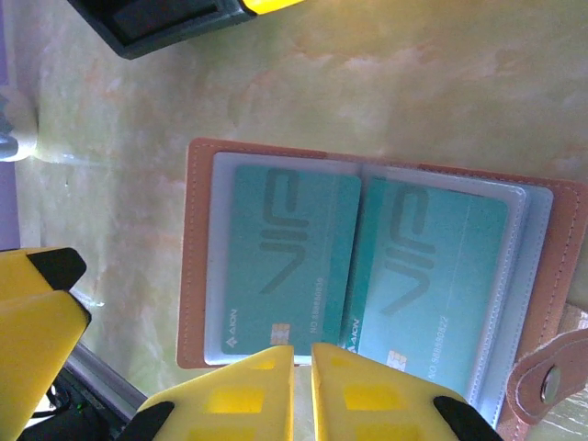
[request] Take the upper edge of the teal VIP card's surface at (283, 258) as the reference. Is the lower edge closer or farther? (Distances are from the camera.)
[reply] Farther.
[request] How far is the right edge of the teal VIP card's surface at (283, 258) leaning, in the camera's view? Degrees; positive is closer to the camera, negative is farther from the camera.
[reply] -3
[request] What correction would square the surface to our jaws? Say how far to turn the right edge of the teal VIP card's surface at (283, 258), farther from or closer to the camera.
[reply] Turn it 5° closer to the camera.
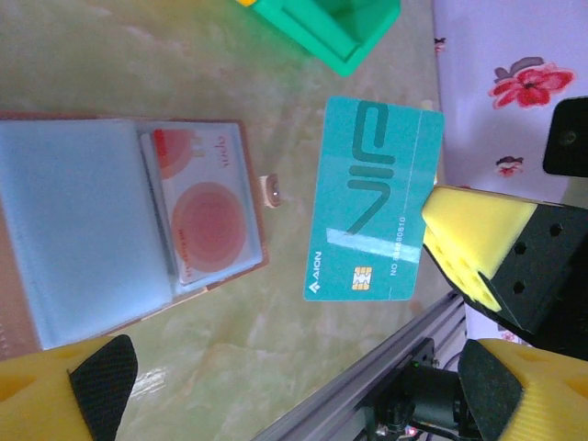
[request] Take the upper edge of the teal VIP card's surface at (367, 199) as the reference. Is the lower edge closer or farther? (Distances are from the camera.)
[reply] Farther.
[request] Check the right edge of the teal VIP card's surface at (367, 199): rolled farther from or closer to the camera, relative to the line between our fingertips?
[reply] Farther from the camera.
